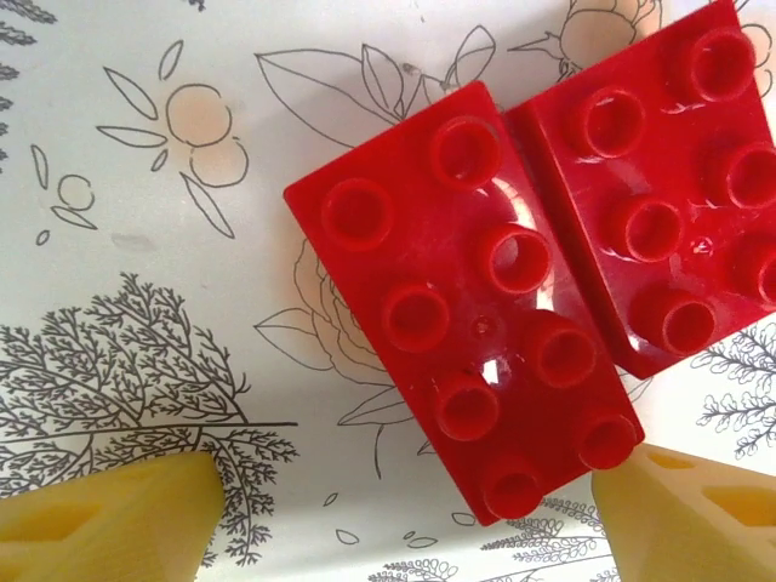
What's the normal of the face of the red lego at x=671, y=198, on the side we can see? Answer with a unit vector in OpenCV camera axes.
[0.04, 0.25, -0.97]
